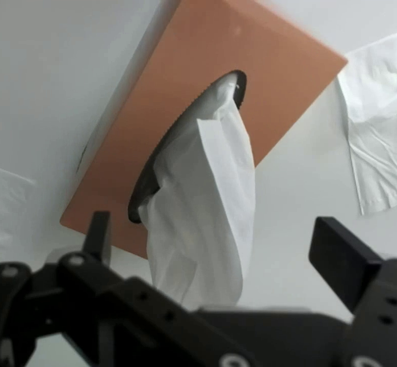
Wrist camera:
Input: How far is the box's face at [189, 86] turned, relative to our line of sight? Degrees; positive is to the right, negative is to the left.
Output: 5
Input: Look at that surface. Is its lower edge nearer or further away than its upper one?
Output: Further away.
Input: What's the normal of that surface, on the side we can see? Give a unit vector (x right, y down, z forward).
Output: (0.10, 0.61, -0.78)
